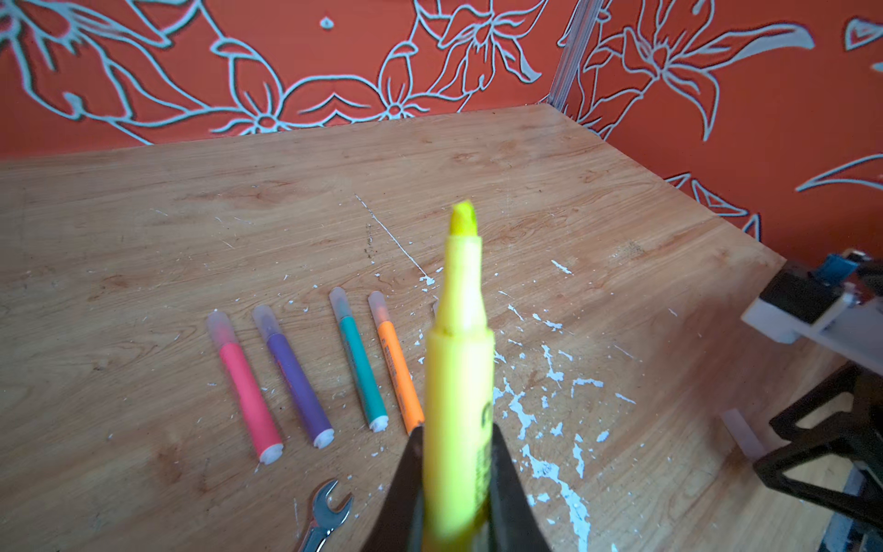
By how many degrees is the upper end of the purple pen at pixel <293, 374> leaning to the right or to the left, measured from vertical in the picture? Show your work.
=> Ends: upper <259, 305>; lower <327, 445>
Result: 26 degrees left
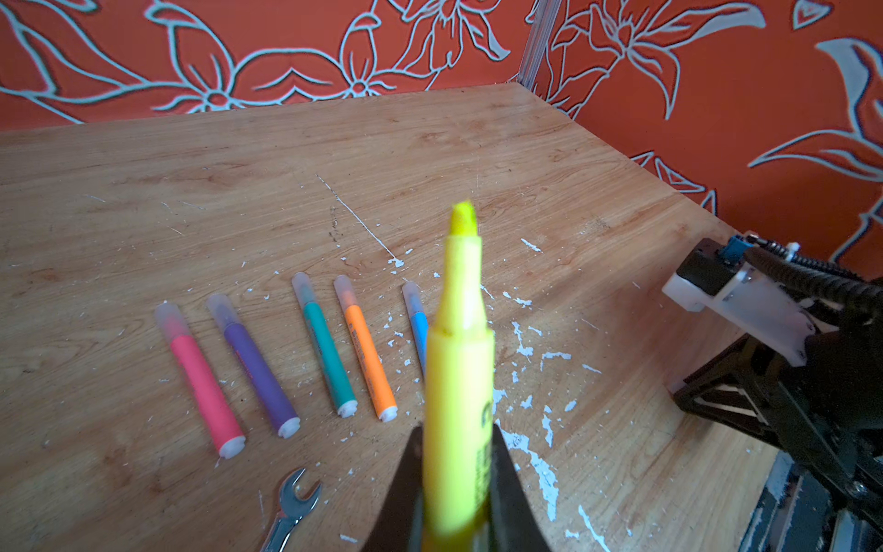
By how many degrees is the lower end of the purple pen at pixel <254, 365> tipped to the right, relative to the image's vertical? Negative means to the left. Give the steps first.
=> Ends: lower <293, 434>; upper <213, 294>
Result: 30
